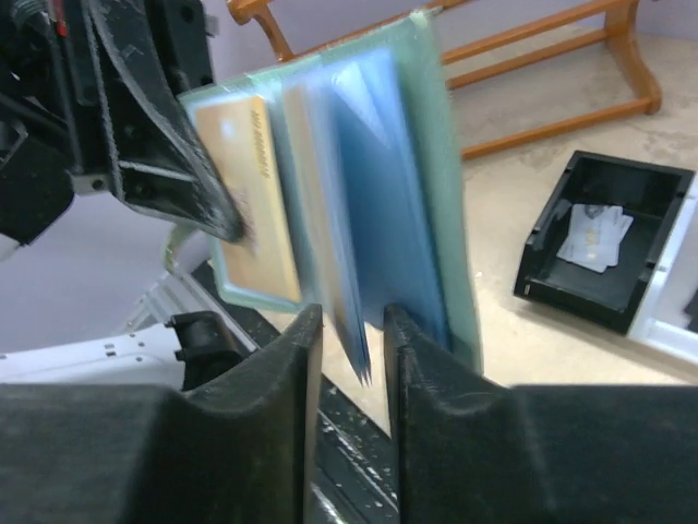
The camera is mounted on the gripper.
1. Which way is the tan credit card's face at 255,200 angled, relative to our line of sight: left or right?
left
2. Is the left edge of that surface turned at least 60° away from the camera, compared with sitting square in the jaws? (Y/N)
N
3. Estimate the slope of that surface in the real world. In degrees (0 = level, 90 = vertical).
50°
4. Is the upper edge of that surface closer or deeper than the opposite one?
closer
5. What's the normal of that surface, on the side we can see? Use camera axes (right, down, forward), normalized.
[-0.68, 0.29, -0.67]
